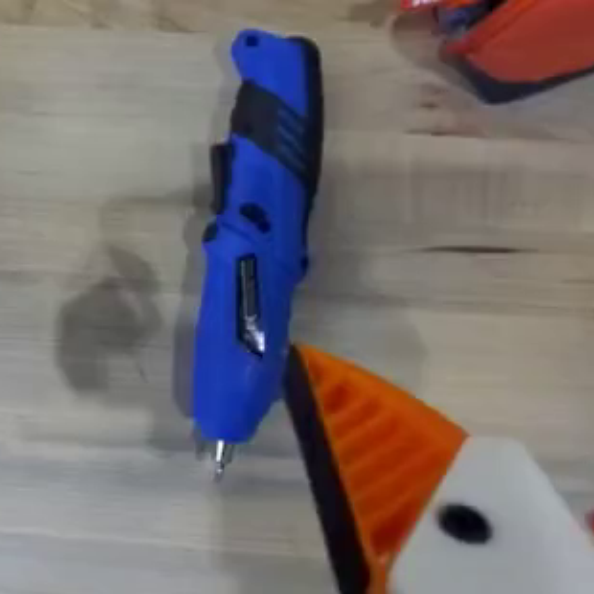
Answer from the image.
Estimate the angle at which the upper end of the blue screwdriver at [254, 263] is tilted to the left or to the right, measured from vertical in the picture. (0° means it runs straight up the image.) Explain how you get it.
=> Ends: upper [288, 31]; lower [222, 478]
Result: 8° right
